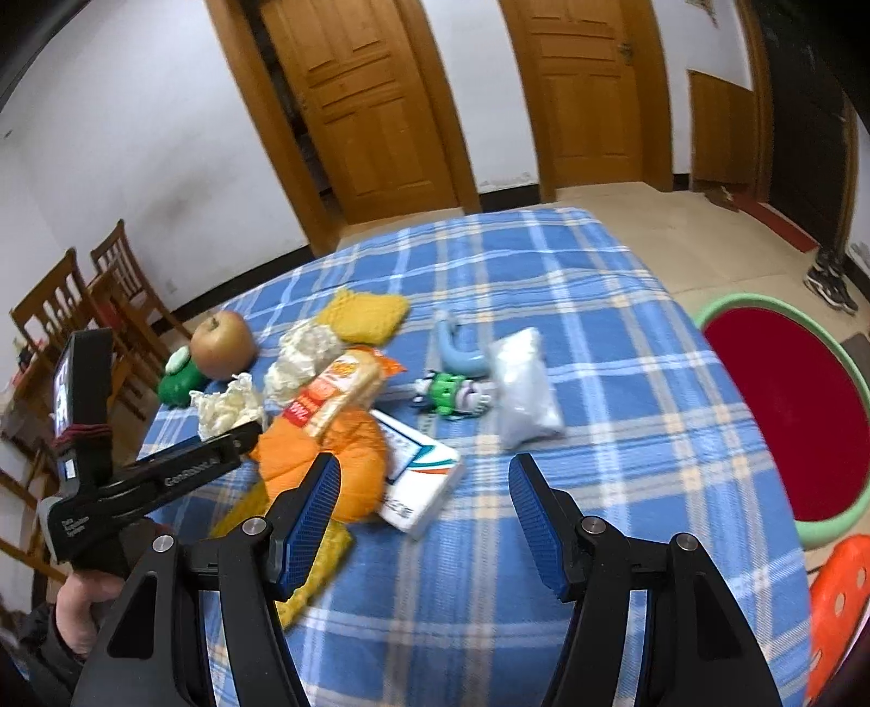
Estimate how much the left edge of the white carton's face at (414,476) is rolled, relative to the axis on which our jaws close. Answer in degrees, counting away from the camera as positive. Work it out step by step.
Normal (right, down, forward): [-0.24, -0.70, -0.67]
Line between the fingertips: [1.00, 0.00, 0.02]
Result: 15

